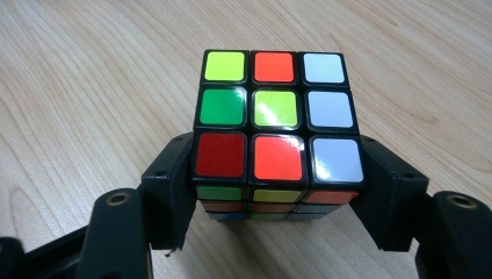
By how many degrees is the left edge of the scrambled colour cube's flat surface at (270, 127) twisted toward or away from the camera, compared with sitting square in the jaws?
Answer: 1° toward the camera
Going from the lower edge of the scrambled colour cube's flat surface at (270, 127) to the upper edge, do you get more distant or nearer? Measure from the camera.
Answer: more distant
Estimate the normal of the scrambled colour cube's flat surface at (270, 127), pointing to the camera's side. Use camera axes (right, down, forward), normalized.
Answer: (0.03, -0.42, -0.91)
